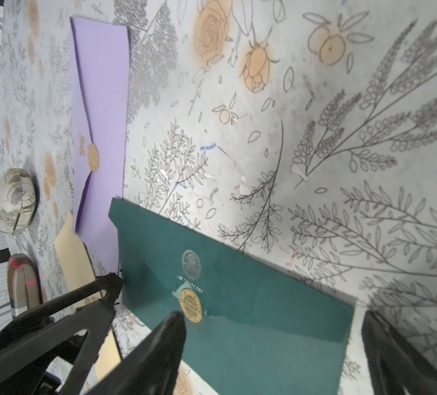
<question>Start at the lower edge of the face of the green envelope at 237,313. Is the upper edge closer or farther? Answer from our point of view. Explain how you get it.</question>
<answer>Normal (right, down, forward): [-0.72, 0.14, -0.68]
Result: Closer.</answer>
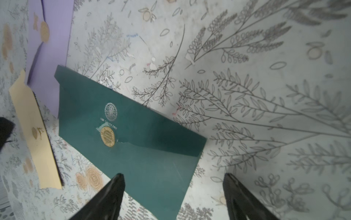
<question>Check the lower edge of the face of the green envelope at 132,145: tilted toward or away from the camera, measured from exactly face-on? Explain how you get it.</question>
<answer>Normal (right, down, forward): [-0.41, 0.17, -0.90]
Result: Away.</answer>
